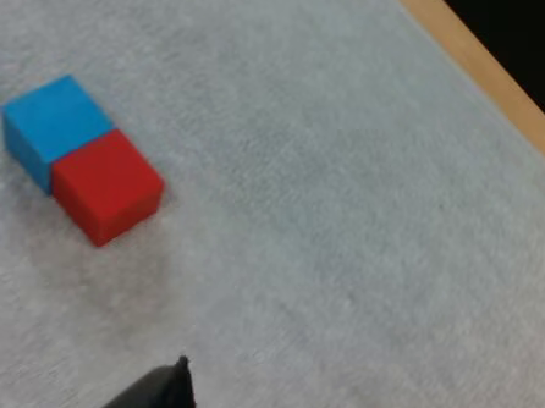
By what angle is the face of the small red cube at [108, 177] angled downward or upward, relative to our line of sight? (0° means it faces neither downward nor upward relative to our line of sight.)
Up by 25°
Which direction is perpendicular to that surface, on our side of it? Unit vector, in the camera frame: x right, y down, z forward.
x=0.22, y=-0.39, z=-0.90
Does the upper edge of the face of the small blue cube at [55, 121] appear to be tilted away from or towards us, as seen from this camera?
Away
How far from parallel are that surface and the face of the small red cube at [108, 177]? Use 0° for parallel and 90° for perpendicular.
1°
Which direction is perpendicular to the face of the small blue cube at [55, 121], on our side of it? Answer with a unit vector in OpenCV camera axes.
x=0.20, y=-0.40, z=-0.89
